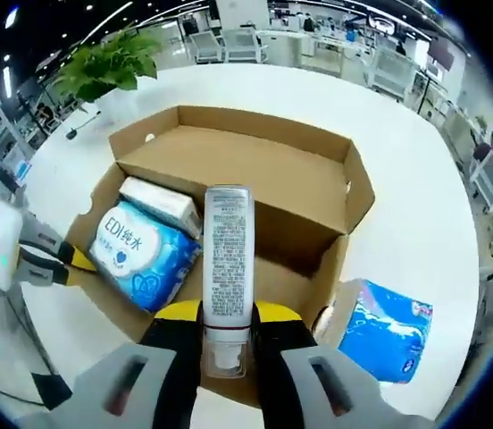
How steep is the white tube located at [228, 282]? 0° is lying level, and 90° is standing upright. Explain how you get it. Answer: Ends: upper [230, 185]; lower [225, 377]
Axis, lower to upper (right, down, forward): (0.01, -0.99, 0.14)
Up: (-0.06, -0.51, -0.86)
Result: 22°
